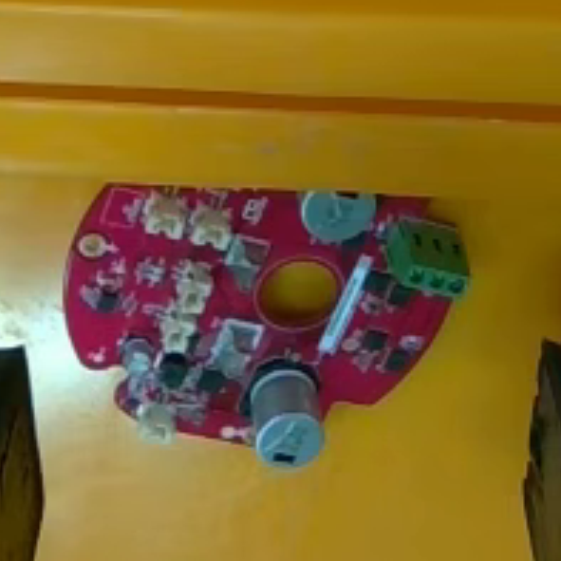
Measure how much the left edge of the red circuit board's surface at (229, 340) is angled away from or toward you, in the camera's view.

Toward me by 6 degrees.

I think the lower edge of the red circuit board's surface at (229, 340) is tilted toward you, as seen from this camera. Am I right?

No.

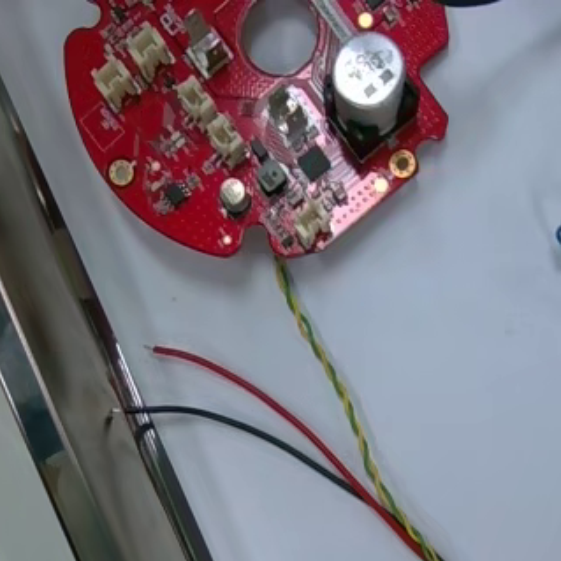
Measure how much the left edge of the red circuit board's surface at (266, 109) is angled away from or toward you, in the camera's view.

Away from me by 8 degrees.

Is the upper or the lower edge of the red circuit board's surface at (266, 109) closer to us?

The lower edge.

